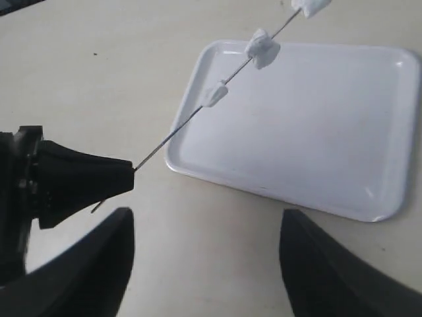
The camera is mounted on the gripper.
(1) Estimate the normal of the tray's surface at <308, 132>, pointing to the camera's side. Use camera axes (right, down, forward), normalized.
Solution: (-0.37, -0.36, -0.86)
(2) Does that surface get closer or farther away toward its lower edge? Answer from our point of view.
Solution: closer
